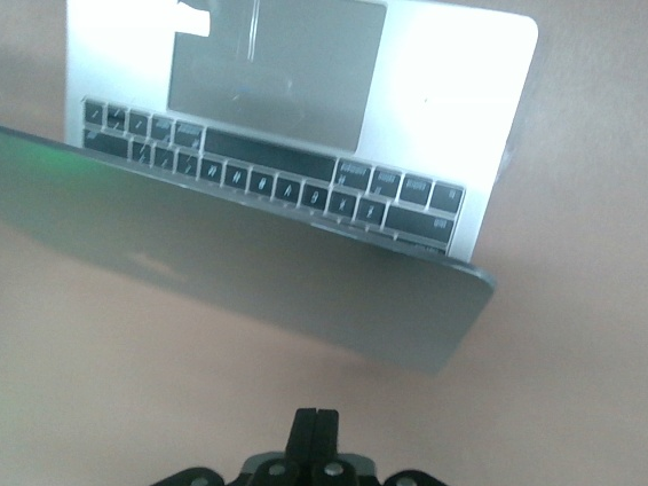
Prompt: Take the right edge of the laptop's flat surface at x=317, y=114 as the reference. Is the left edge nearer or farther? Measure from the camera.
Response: Farther

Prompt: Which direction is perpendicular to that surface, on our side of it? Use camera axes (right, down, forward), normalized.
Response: x=-0.29, y=0.14, z=-0.95

